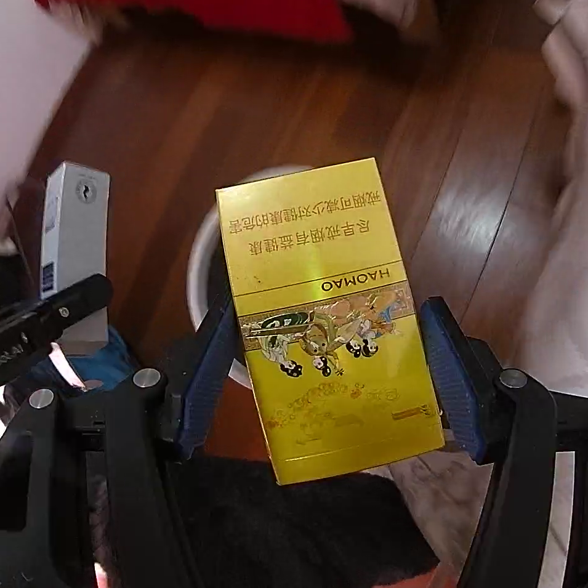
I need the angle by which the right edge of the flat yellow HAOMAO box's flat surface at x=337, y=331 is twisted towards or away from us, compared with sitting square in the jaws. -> 0°
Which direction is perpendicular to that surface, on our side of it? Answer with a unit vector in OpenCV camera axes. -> [-0.09, -0.07, -0.99]
